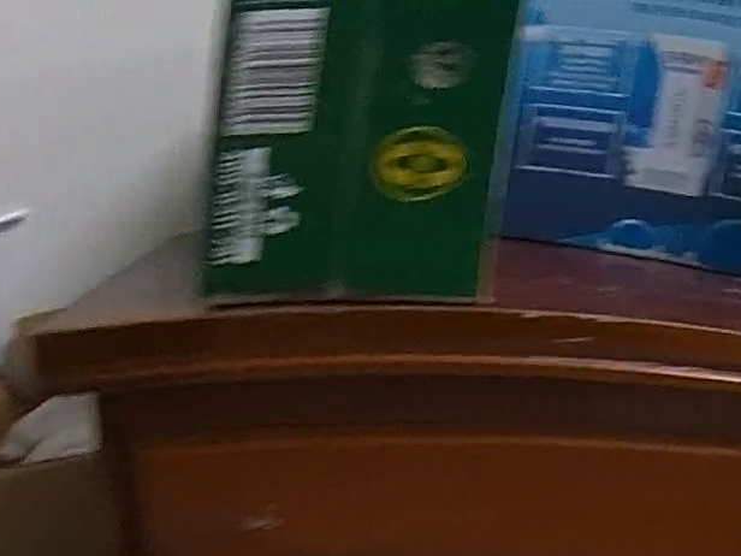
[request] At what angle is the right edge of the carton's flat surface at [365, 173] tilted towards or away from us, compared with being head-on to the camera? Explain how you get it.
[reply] Normal (right, down, forward): [-0.04, 0.14, -0.99]
Result: 3° towards
